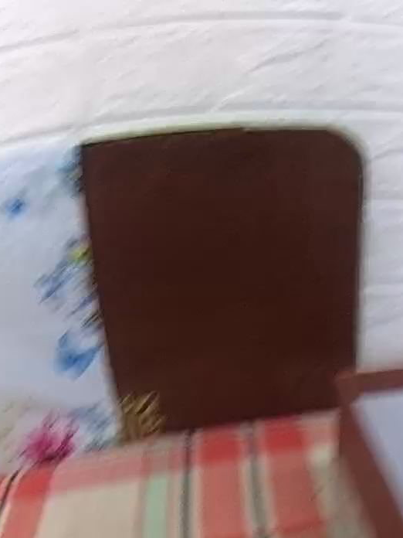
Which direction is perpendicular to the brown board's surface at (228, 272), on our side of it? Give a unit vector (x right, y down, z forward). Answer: (0.03, 0.21, -0.98)
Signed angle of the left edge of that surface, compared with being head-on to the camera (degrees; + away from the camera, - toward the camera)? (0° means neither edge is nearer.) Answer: -4
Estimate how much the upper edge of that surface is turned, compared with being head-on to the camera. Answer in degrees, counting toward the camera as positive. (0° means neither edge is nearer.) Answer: 12
